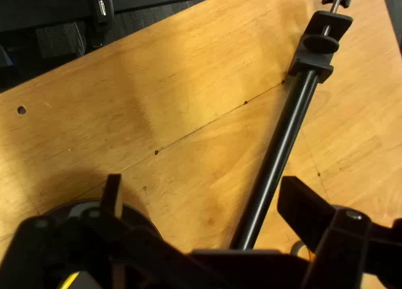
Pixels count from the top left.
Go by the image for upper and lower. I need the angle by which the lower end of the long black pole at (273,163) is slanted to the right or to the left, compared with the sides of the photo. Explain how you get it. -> Ends: lower (238,252); upper (310,69)
Result: 21° to the left
